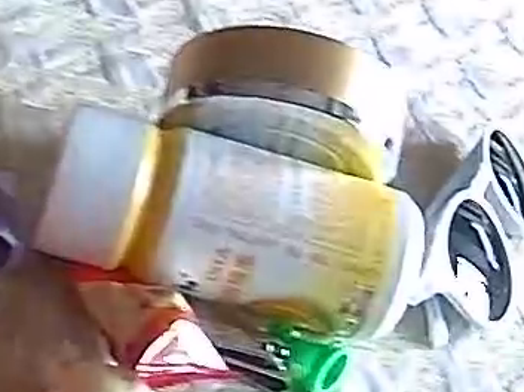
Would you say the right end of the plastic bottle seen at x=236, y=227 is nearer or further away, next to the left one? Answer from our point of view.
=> further away
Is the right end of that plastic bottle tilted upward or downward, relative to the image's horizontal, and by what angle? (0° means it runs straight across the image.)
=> down by 18°
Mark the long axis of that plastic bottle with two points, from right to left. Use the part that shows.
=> x=415, y=287 and x=55, y=169
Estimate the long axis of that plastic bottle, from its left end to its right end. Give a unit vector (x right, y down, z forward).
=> [0.94, 0.30, 0.18]
